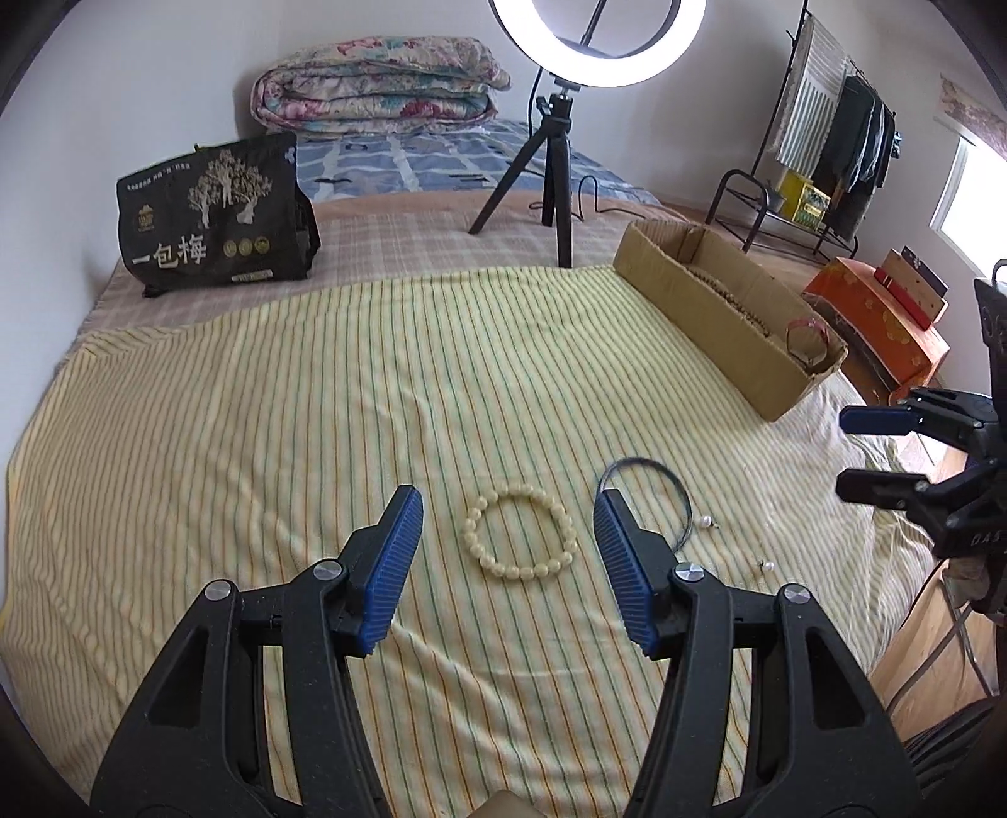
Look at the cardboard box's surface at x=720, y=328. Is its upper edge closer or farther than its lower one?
closer
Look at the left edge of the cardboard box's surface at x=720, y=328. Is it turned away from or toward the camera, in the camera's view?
away from the camera
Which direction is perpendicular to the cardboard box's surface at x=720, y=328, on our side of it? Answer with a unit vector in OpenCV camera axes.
x=-0.88, y=0.39, z=-0.27
